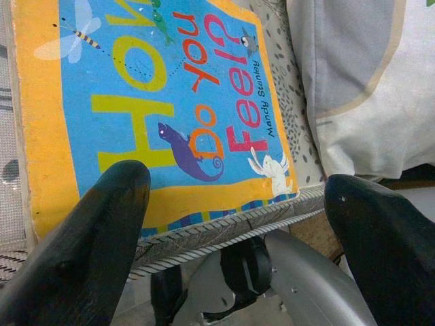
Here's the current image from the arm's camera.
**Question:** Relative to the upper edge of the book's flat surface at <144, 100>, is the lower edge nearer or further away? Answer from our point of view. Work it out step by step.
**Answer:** Normal (right, down, forward): x=0.67, y=-0.19, z=-0.72
Result: Nearer.

